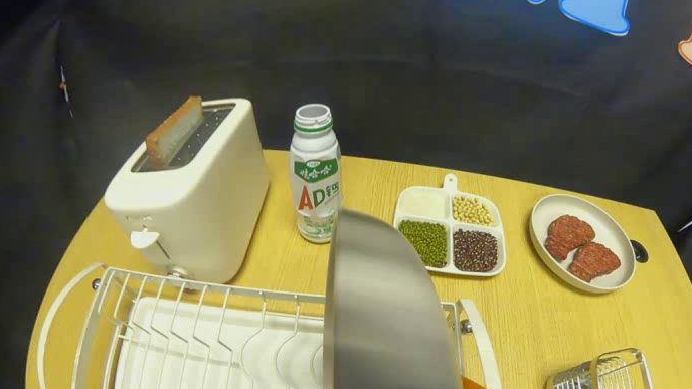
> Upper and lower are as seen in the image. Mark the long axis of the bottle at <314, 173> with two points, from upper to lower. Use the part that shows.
<312, 103> and <320, 243>
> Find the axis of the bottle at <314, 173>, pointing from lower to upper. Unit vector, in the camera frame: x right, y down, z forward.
x=0.00, y=-0.82, z=-0.58
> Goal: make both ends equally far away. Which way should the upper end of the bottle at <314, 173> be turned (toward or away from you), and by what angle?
turn it away from me by 33 degrees
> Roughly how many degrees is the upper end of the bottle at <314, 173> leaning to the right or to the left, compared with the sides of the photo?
to the left by 3 degrees
